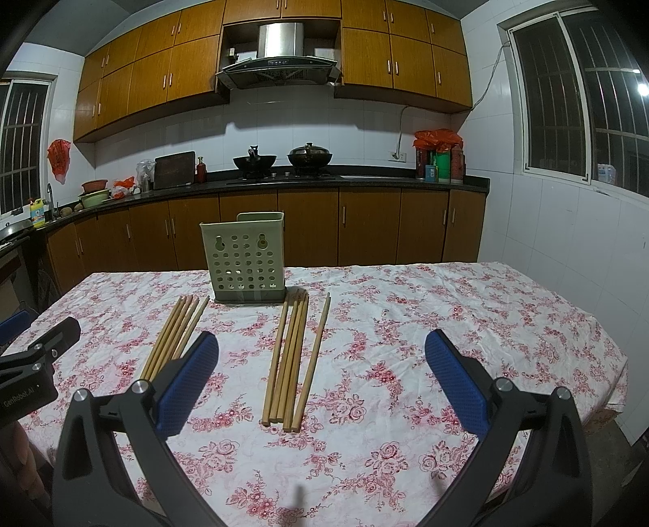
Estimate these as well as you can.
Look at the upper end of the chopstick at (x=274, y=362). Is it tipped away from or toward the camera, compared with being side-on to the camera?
Away
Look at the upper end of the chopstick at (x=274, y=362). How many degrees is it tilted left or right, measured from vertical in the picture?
Right by 10°
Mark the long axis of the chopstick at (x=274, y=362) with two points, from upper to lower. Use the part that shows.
(x=287, y=298) and (x=264, y=425)
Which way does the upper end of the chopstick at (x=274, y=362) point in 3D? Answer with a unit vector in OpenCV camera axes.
(-0.02, -0.41, 0.91)
